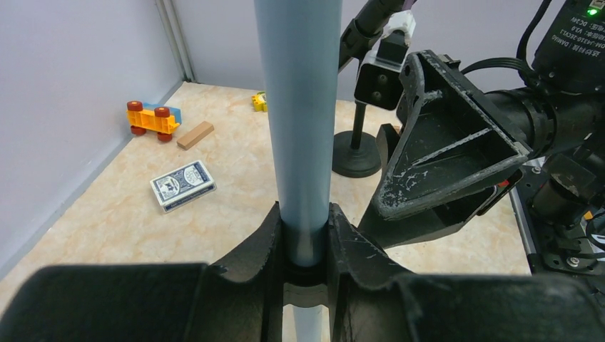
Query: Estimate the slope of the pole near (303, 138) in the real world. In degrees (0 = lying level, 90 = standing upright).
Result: 86°
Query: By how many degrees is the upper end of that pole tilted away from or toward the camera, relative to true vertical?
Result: 4° away from the camera
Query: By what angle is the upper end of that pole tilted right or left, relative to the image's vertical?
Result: 0°
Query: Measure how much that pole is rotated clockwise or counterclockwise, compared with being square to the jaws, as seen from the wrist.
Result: 0°
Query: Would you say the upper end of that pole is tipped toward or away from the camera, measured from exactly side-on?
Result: Toward the camera
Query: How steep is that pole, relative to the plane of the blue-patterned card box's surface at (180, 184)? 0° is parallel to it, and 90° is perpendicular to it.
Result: 86°
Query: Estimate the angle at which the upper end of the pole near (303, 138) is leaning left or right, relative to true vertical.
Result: 1° right
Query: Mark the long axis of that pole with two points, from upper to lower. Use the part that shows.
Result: (302, 0) and (303, 266)
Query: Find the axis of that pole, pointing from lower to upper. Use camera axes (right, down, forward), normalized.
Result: [0.00, -0.73, -0.68]
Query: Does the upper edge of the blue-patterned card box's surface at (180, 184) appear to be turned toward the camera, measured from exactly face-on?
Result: Nope
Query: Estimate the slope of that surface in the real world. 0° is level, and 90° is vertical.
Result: 1°
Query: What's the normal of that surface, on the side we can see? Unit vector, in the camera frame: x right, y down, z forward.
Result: [-0.01, -0.67, -0.74]
